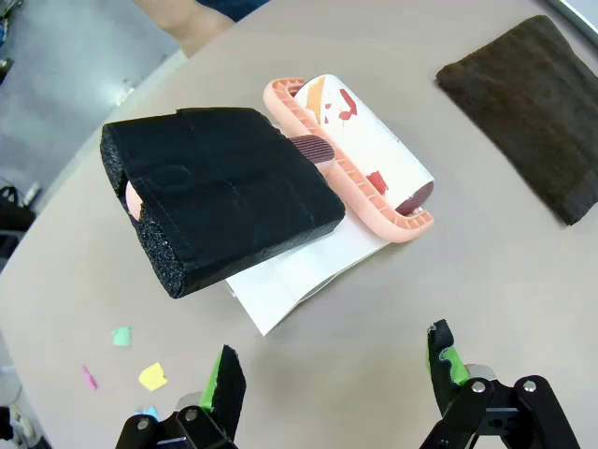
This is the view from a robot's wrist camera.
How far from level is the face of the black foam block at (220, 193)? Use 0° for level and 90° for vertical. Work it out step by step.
Normal (right, down, forward): (0.46, -0.55, -0.69)
Up: (-0.18, -0.19, -0.96)
Result: 47°
